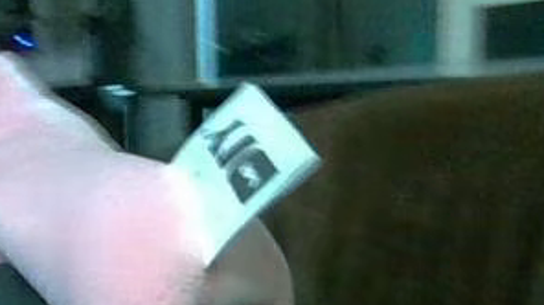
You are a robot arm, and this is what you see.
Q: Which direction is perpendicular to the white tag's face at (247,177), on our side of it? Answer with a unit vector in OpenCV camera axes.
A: [-0.48, -0.51, -0.72]
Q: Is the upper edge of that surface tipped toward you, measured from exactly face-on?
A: No
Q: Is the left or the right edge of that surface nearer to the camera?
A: Right
